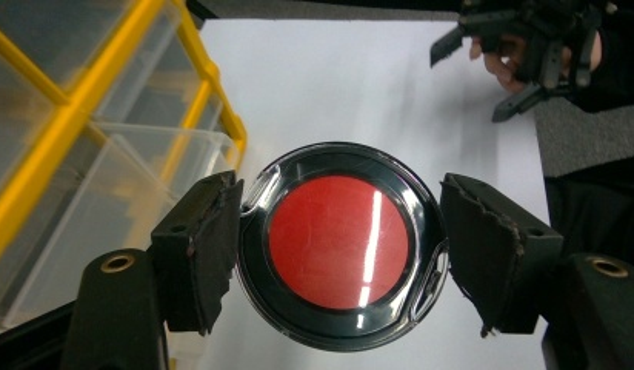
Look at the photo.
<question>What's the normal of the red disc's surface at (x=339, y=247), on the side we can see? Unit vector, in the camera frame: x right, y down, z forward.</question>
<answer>x=0.04, y=-0.46, z=-0.89</answer>
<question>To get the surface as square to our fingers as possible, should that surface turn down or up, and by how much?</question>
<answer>turn it 45 degrees down</answer>
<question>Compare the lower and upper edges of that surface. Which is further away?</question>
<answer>upper</answer>
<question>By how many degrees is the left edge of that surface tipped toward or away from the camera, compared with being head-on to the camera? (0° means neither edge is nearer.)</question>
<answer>6 degrees toward</answer>
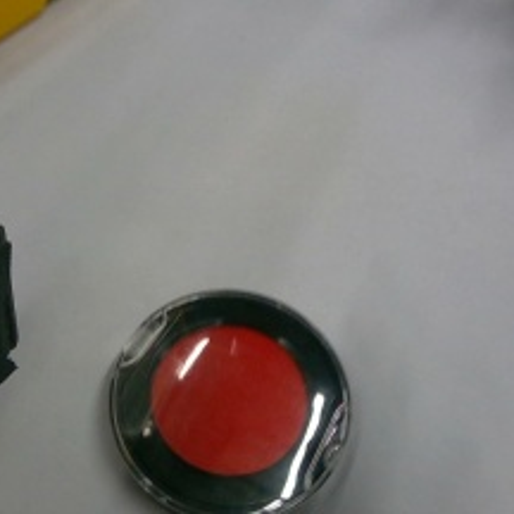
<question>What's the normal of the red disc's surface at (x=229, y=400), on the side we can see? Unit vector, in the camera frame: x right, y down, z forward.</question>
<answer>x=0.14, y=-0.61, z=-0.78</answer>
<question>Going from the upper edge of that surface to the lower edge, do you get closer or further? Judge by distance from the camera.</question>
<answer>closer</answer>
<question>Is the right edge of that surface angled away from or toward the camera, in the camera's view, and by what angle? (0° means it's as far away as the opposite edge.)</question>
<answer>6 degrees away</answer>
